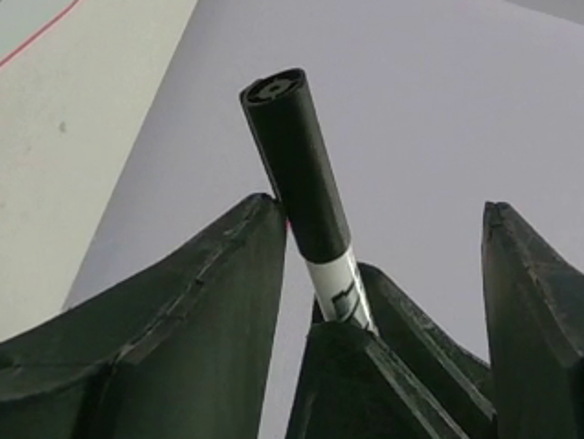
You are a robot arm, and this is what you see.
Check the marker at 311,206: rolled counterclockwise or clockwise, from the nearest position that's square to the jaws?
counterclockwise

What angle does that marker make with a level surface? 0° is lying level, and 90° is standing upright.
21°

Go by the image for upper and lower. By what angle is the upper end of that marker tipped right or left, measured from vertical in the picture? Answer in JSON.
{"direction": "left", "degrees": 18}

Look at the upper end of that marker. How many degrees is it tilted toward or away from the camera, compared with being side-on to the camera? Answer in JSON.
{"direction": "toward", "degrees": 42}

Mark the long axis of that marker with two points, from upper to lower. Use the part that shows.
268,76 and 355,338

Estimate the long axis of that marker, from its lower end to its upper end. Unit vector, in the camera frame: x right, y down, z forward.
x=-0.26, y=-0.71, z=-0.65

